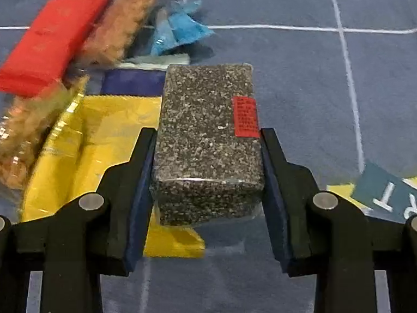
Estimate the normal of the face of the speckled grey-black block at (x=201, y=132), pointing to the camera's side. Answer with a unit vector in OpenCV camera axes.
(0.03, -0.54, -0.84)
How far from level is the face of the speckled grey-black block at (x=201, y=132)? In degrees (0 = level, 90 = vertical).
17 deg
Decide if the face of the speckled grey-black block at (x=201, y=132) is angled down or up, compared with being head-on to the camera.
up
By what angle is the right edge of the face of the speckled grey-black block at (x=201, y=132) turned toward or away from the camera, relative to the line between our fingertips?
away by 2 deg
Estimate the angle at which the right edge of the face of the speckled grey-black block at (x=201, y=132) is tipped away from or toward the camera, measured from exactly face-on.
away by 1 deg
